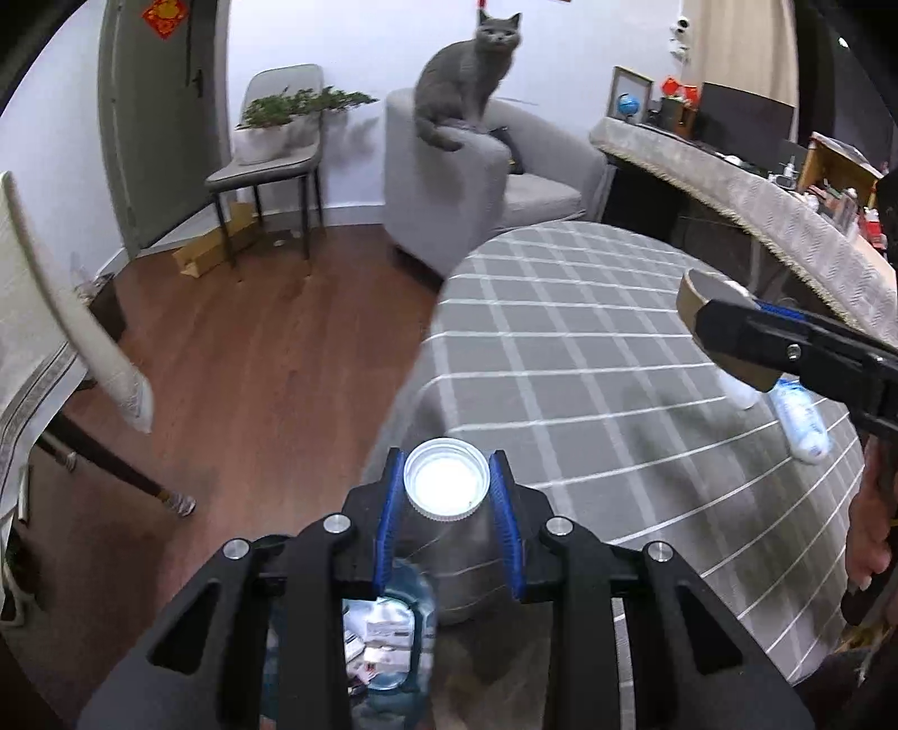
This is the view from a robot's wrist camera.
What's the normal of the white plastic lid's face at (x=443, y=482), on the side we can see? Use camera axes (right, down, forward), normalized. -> x=0.11, y=-0.63, z=-0.77
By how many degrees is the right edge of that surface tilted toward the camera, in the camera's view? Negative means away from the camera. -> -6
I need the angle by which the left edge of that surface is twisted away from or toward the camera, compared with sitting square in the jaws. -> toward the camera by 5°
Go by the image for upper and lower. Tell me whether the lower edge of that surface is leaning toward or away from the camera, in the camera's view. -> toward the camera
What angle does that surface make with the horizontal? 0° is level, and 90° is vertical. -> 6°
